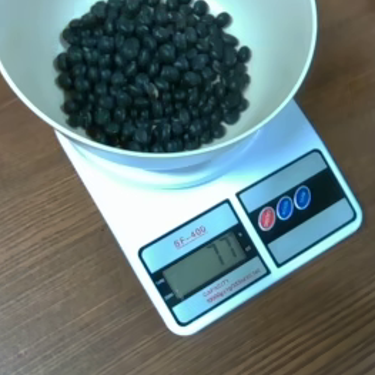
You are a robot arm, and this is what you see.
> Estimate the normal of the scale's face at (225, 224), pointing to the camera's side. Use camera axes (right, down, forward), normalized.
x=0.13, y=-0.20, z=-0.97
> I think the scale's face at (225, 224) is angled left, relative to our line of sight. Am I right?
no
